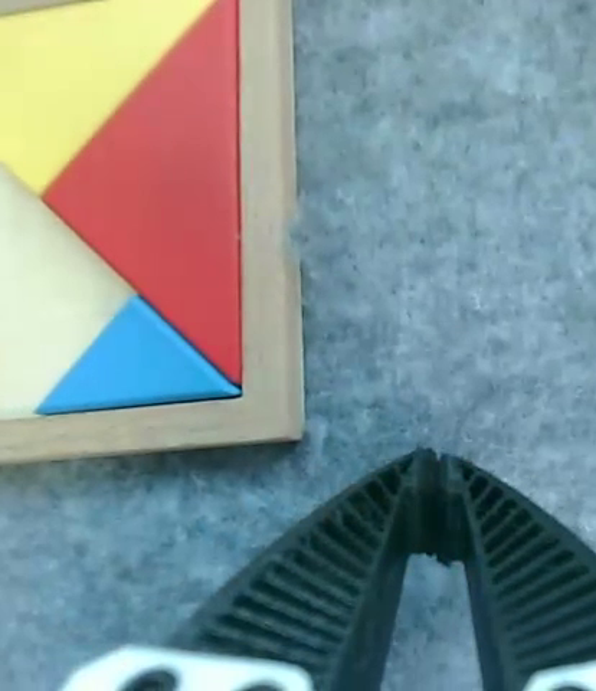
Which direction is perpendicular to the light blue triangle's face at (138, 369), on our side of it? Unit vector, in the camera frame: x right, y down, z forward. x=-0.41, y=-0.15, z=-0.90
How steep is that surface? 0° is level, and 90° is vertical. 2°
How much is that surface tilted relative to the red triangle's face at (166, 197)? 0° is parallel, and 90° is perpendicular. 2°
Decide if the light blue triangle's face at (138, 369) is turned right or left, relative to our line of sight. left
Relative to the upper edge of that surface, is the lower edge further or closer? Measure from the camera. closer
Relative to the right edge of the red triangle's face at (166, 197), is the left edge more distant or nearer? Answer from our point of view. more distant
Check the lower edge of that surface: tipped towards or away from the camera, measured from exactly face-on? towards the camera
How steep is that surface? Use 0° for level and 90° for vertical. 1°
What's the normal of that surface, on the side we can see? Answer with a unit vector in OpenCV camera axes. x=-0.38, y=-0.14, z=-0.91
